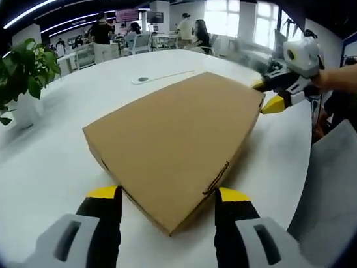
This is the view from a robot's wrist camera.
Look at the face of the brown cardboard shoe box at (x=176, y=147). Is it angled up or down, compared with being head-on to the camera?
Up.
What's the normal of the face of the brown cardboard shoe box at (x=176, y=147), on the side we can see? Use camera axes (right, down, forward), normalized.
(0.06, -0.71, -0.70)
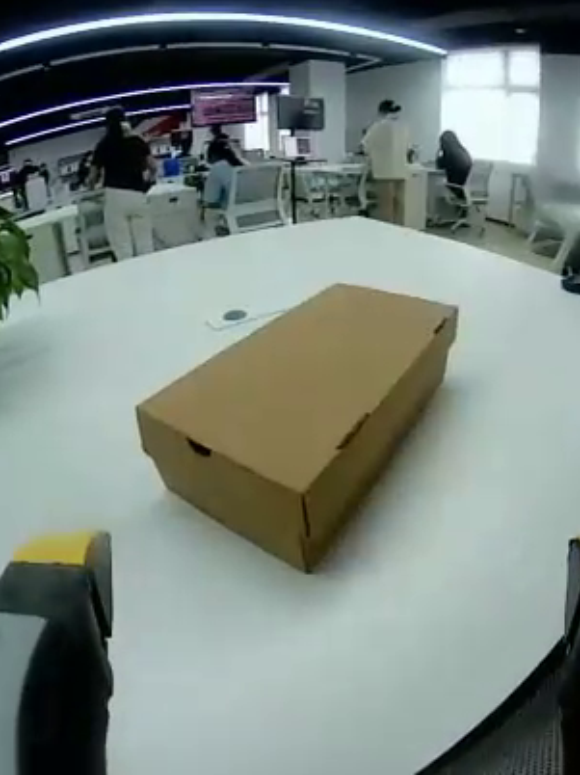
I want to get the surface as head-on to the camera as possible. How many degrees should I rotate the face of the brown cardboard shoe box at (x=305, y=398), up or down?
Turn it down by 55°.
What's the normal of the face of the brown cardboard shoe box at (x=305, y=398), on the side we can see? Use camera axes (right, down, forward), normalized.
(-0.08, -0.83, -0.55)
